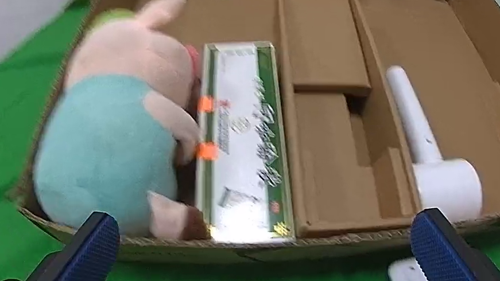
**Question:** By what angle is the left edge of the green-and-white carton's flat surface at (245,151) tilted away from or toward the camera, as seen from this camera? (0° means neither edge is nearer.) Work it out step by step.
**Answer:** Normal (right, down, forward): (0.02, -0.54, -0.84)
Result: 0 degrees

